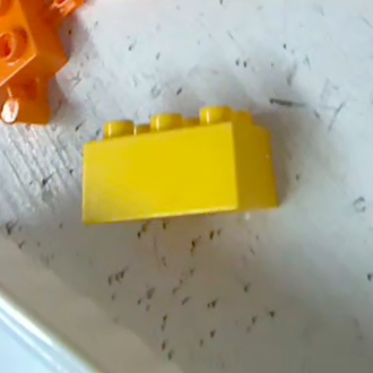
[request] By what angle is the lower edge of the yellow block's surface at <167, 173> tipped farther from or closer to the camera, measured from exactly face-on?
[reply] Closer to the camera by 1°.
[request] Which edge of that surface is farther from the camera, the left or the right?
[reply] The left edge.
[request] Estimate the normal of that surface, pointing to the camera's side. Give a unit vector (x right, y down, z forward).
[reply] x=-0.42, y=0.00, z=-0.91
